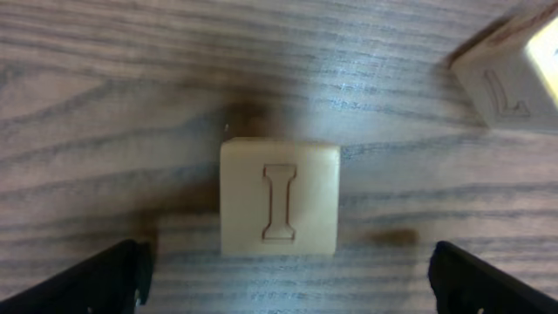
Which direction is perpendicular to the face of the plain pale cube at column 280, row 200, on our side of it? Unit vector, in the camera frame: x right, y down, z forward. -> x=-0.01, y=0.11, z=-0.99
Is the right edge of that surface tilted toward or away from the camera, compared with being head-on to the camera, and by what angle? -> Toward by 1 degree
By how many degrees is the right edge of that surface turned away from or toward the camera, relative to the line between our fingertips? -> Toward by 1 degree
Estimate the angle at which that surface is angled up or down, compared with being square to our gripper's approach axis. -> Up by 20 degrees
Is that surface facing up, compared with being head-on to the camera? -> No
